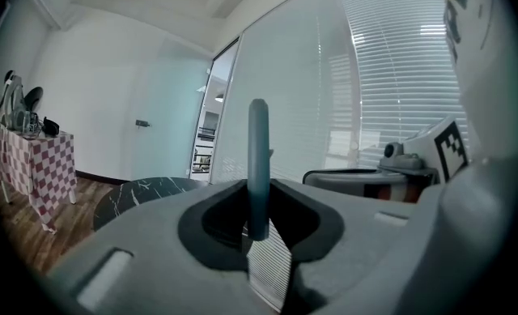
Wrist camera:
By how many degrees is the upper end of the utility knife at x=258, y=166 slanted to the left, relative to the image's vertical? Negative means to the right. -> 0
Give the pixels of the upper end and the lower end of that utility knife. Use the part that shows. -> x=258, y=99 and x=258, y=240
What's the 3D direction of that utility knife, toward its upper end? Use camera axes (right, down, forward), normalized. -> x=0.00, y=-1.00, z=-0.02
